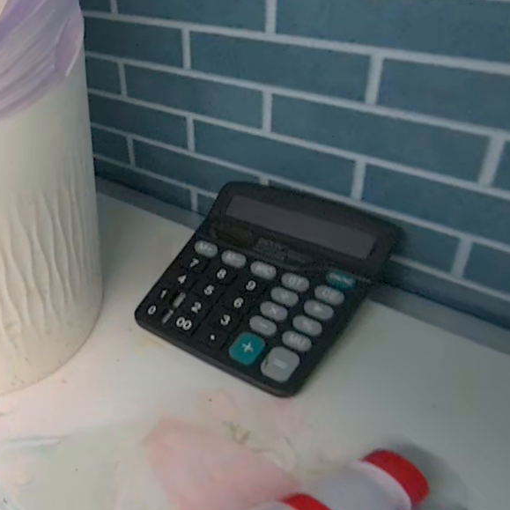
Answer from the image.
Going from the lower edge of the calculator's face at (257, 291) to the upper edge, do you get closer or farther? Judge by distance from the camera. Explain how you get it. Normal (right, down, forward): [-0.04, -0.57, -0.82]
Result: farther
